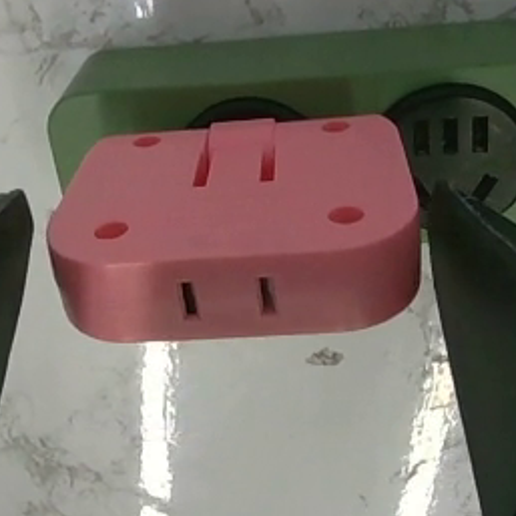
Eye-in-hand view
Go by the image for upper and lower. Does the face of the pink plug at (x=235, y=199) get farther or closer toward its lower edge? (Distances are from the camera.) Closer.
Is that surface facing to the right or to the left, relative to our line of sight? Left.
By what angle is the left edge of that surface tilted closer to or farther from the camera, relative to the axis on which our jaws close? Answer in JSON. {"direction": "farther", "degrees": 6}
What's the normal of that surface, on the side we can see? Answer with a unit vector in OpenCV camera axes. (-0.10, -0.82, -0.56)
